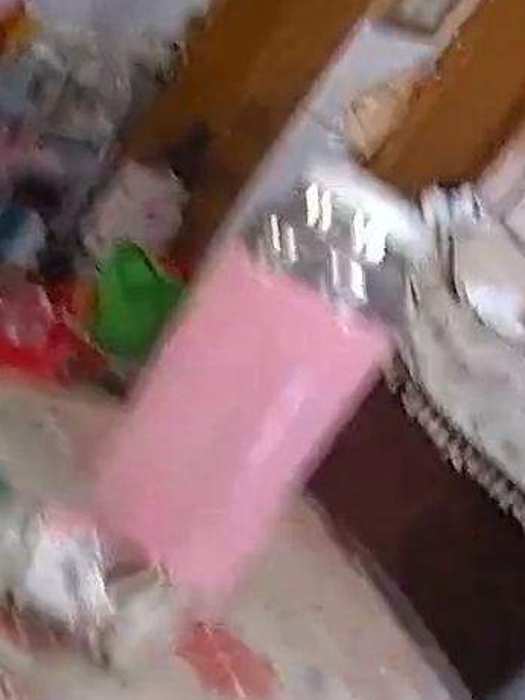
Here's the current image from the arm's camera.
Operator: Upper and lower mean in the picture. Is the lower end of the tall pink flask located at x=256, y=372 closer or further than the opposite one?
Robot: Further
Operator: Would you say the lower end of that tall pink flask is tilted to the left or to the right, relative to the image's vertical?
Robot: To the left
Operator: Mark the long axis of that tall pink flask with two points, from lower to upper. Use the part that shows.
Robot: x=139, y=567 and x=378, y=184
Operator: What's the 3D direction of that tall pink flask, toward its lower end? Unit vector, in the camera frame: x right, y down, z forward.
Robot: x=-0.50, y=0.86, z=0.12
